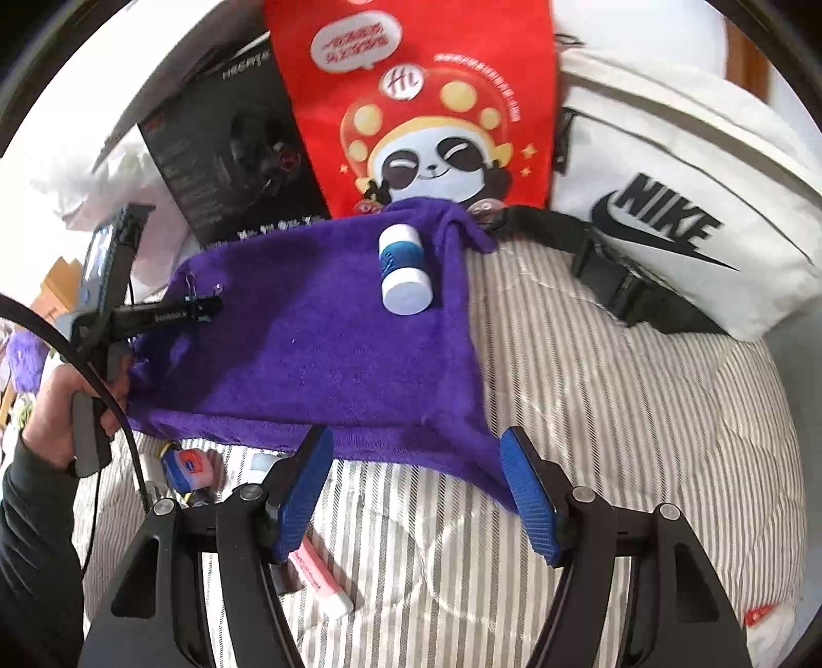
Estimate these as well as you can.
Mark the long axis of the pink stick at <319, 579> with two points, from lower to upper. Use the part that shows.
<345, 616> and <296, 541>
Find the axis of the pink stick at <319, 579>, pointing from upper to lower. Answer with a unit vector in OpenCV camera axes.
x=0.58, y=0.58, z=-0.57
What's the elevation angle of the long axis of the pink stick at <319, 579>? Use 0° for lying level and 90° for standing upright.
2 deg.
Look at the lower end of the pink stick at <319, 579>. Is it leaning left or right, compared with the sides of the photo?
Right.
